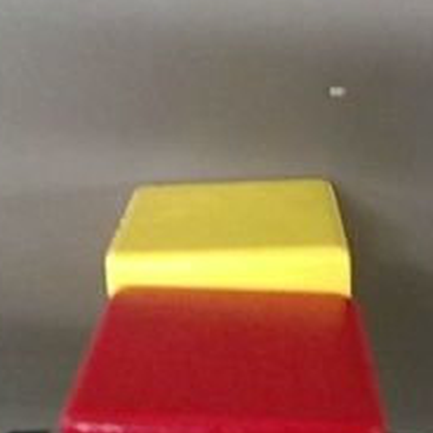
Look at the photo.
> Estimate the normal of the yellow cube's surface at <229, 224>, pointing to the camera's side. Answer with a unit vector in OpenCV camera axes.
x=-0.03, y=-0.94, z=-0.33
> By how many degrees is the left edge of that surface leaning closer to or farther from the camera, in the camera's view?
farther by 4 deg
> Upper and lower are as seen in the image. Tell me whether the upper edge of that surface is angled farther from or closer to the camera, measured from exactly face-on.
farther
